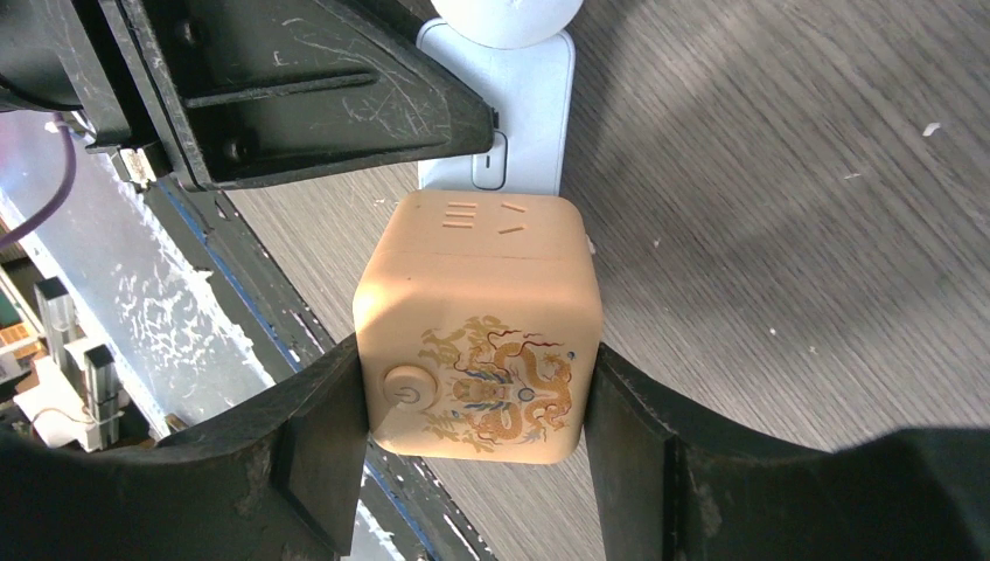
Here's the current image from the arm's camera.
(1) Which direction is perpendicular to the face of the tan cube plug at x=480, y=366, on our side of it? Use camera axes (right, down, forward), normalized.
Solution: x=-0.06, y=0.49, z=-0.87
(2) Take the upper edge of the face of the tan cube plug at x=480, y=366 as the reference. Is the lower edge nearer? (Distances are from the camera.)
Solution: No
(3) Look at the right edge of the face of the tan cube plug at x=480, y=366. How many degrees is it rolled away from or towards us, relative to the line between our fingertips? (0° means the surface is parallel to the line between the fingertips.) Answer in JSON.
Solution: {"direction": "towards", "degrees": 4}
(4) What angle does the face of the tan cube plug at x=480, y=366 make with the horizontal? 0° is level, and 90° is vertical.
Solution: 31 deg
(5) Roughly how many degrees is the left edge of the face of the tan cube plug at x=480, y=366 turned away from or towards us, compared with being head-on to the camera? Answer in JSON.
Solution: {"direction": "away", "degrees": 6}
